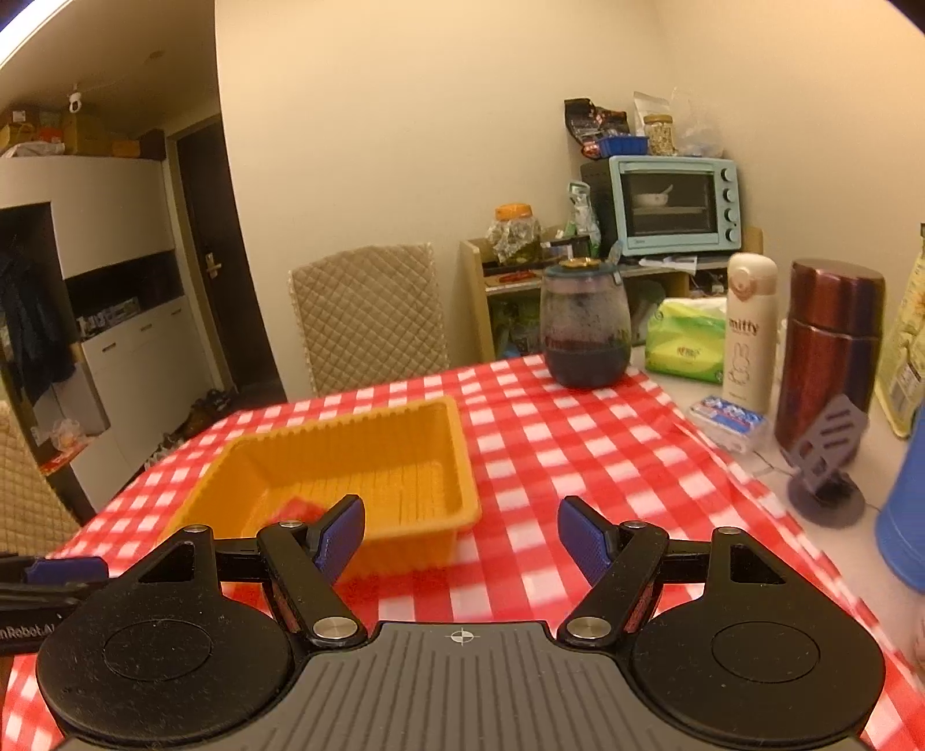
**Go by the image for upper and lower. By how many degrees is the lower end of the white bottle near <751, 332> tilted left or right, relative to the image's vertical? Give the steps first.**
Ends: lower <744, 411>; upper <752, 253>
Result: 3 degrees left

